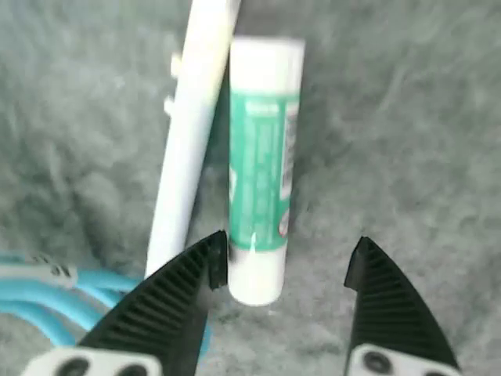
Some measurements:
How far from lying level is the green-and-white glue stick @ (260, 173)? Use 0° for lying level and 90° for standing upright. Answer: 0 degrees
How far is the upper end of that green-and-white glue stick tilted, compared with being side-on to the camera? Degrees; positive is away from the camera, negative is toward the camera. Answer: -22
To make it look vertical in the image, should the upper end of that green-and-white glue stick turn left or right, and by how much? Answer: turn it left by 3 degrees
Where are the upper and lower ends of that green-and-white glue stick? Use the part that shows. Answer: (268, 37) and (252, 305)
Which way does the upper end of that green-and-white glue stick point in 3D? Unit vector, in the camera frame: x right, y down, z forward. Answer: (0.04, -0.93, -0.37)
